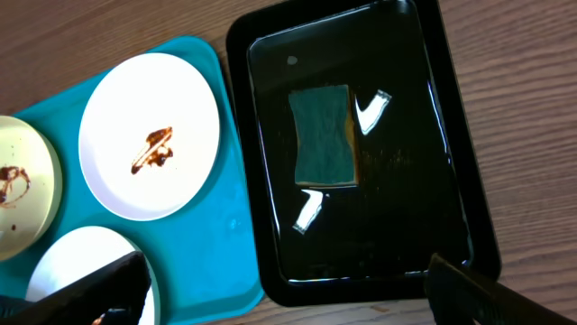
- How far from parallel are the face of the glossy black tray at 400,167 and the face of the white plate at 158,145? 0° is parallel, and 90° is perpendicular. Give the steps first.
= Normal (right, down, forward): [-0.26, -0.06, -0.96]
Other normal: [-0.26, -0.08, -0.96]
Result: 1°
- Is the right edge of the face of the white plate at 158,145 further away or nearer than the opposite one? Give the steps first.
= Normal (right, down, forward): [-0.26, -0.08, -0.96]
Result: nearer
